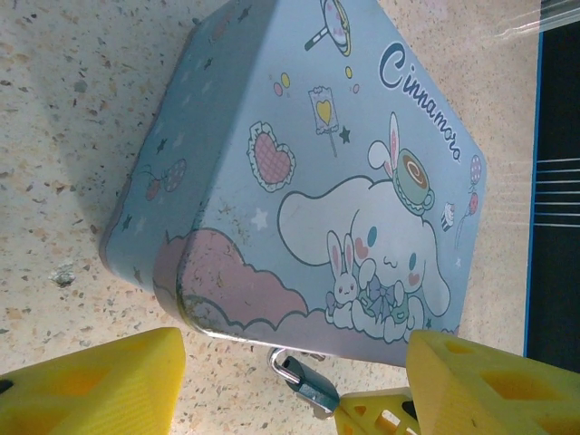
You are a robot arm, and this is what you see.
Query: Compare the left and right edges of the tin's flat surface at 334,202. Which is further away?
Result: the right edge
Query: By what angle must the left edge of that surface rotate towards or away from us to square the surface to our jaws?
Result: turn it 43° away from us
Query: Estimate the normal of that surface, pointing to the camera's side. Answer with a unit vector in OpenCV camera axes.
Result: (0.67, 0.04, -0.74)
